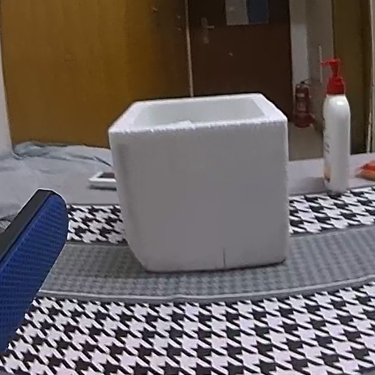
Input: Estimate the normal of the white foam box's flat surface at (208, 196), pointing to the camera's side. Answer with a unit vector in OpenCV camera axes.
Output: (0.06, 0.35, -0.93)
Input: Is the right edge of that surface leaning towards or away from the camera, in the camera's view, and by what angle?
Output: Away from the camera by 7°.
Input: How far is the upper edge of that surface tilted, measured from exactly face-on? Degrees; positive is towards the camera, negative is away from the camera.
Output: 22
